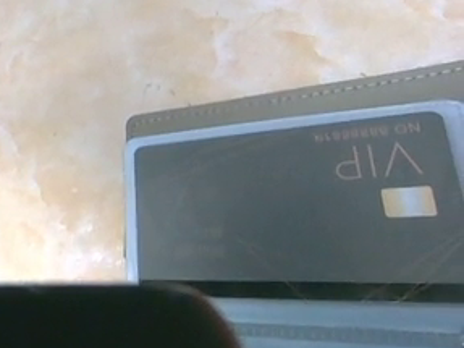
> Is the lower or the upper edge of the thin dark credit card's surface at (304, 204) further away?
The upper edge.
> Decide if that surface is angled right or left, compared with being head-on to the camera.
Left.
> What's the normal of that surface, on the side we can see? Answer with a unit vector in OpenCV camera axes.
[-0.30, -0.33, -0.89]
